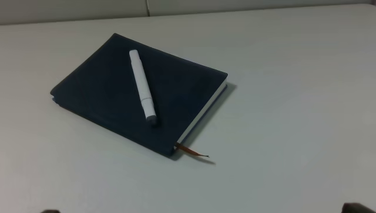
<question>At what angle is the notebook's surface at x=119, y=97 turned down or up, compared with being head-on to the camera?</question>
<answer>46 degrees up.</answer>
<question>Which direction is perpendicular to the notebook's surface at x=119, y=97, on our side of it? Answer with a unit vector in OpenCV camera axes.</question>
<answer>[-0.06, -0.69, -0.72]</answer>
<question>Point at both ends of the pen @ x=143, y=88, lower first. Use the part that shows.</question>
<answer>x=153, y=125 and x=132, y=49</answer>
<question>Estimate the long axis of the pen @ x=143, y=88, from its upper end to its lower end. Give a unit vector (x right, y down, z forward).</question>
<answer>[0.25, 0.68, -0.68]</answer>
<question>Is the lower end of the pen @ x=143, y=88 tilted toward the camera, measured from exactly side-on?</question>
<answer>Yep.</answer>
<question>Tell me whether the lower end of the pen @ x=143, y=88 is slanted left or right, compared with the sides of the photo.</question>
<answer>Right.</answer>
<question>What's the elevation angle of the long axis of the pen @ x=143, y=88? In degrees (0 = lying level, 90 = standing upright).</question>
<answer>1 degree.</answer>
